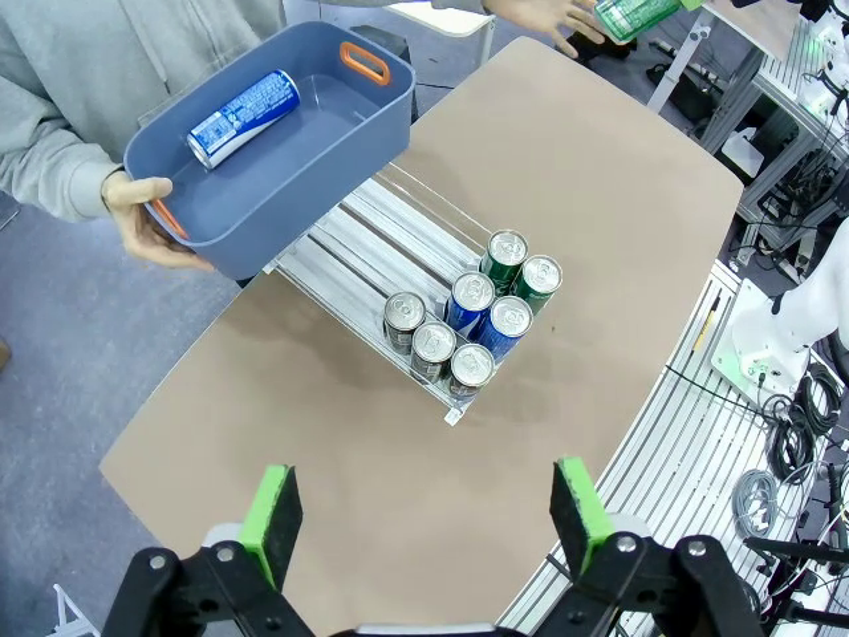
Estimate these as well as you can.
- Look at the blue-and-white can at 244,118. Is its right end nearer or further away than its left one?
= further away
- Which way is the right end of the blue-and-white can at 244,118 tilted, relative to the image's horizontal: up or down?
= up
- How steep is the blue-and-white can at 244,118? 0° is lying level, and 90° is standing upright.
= 2 degrees
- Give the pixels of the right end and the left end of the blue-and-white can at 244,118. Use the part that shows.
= 295,85 and 195,154
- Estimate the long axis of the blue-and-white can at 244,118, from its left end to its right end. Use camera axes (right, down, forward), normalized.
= x=0.68, y=-0.67, z=0.30
